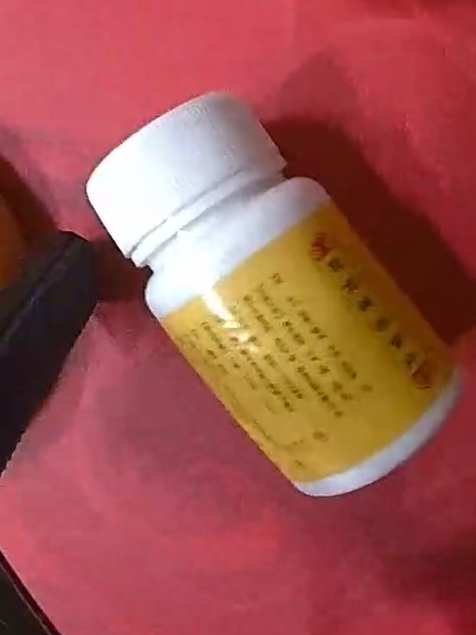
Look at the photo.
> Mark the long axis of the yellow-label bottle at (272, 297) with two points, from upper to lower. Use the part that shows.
(155, 119) and (401, 464)
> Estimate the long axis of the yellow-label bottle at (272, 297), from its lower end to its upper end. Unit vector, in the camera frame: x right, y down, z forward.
[-0.56, -0.82, -0.08]
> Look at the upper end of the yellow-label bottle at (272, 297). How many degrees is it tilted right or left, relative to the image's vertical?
Left by 35 deg.
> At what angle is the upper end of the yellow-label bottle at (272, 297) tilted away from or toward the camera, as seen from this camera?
Toward the camera by 6 deg.
